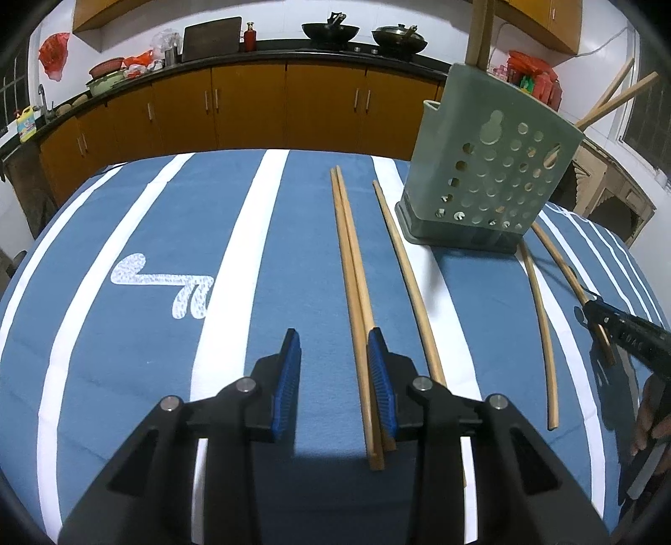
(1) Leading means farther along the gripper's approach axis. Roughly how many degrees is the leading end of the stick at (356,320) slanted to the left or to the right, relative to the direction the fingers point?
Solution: to the left by 5°
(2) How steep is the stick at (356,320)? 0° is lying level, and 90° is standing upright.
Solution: 0°
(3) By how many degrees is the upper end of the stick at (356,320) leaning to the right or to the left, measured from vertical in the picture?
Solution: to the left by 8°
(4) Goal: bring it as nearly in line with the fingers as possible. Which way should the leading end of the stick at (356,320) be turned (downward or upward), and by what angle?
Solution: turn it downward by 34°
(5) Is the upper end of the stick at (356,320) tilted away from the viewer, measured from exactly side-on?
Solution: yep
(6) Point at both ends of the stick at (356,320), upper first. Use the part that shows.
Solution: (332,169) and (376,470)
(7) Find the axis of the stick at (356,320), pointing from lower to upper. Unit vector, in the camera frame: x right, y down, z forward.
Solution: [-0.08, -0.75, 0.65]
